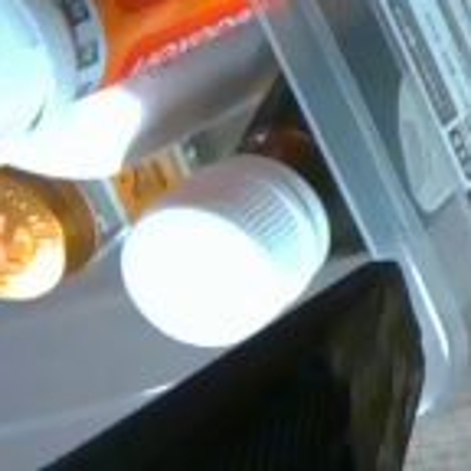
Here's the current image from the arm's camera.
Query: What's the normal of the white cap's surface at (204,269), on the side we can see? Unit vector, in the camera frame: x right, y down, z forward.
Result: [-0.45, 0.47, -0.76]
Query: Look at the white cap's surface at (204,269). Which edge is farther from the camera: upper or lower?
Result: lower
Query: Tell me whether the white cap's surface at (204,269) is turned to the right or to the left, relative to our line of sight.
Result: left
